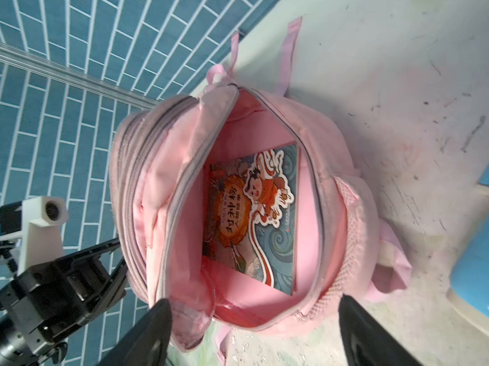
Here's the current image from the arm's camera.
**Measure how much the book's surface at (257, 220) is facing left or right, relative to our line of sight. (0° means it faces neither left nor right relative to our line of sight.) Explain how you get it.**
Normal (right, down, forward): x=-0.75, y=-0.10, z=-0.65
Result: left by 45°

